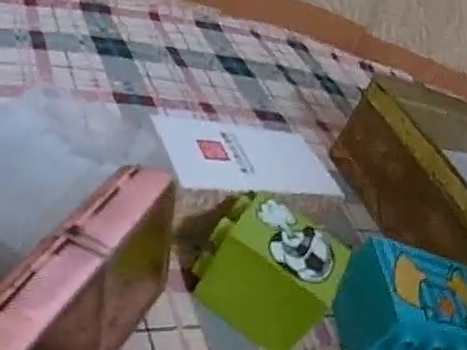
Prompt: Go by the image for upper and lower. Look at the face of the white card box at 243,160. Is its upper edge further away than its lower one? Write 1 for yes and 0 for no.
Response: 1

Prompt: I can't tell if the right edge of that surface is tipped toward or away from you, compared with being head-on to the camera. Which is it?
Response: Away.

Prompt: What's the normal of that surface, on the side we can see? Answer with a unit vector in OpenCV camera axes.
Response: [0.41, -0.72, -0.56]

